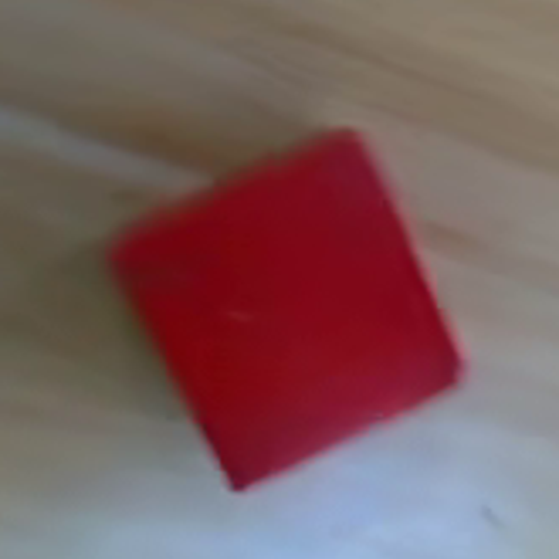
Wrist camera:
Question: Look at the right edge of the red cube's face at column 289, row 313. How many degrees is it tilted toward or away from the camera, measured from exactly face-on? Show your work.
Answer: Normal (right, down, forward): (0.05, 0.09, -1.00)
Result: Away by 3 degrees

